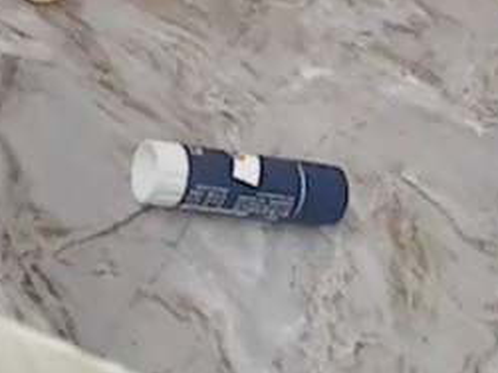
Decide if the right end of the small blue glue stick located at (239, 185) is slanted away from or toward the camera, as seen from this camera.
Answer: Away from the camera.
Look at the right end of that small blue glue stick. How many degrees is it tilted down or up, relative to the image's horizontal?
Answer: Down by 8°.
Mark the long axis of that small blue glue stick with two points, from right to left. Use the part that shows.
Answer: (349, 200) and (130, 170)
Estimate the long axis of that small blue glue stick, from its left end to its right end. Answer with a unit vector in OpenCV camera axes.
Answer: (0.87, 0.11, 0.48)
